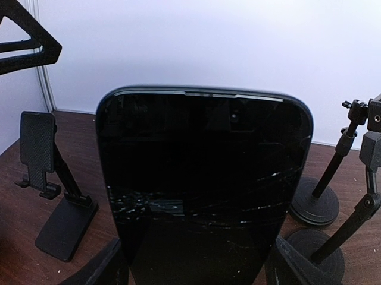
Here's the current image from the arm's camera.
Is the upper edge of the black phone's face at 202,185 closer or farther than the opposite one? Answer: Closer.
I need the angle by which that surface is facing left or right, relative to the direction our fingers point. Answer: 1 deg left.
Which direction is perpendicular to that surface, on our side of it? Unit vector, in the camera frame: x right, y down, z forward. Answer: x=-0.03, y=0.38, z=-0.93
